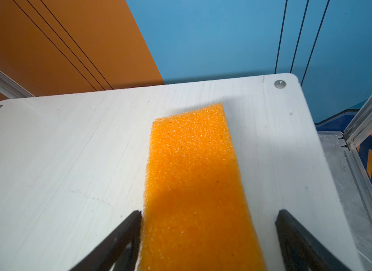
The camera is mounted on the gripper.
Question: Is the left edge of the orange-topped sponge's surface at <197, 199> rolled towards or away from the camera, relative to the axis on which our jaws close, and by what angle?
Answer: away by 5 degrees

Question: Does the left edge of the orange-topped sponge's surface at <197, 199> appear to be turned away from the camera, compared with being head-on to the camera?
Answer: yes

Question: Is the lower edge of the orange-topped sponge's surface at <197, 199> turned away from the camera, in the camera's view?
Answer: no

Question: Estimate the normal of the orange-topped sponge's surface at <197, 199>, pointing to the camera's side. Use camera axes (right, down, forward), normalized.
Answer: x=-0.21, y=-0.62, z=-0.76

